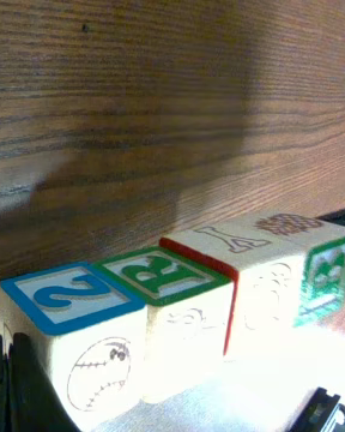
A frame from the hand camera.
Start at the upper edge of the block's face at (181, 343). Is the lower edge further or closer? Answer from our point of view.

further

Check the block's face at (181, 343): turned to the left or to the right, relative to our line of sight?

to the right

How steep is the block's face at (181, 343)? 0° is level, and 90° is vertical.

12 deg

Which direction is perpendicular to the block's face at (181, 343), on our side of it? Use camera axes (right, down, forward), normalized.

x=0.74, y=0.26, z=-0.62

